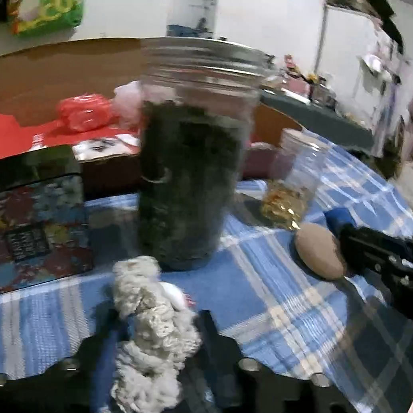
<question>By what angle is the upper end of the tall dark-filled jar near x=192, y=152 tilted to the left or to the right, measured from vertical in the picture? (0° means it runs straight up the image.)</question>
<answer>right by 9 degrees</answer>
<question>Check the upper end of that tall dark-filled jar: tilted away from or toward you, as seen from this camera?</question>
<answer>toward</answer>
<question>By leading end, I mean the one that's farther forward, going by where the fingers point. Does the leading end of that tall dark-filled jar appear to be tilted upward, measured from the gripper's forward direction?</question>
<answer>nope</answer>
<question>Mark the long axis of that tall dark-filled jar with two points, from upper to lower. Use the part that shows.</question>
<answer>x=209, y=38 and x=172, y=268</answer>
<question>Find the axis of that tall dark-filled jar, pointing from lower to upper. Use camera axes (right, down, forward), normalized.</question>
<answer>[0.20, -0.81, -0.55]</answer>
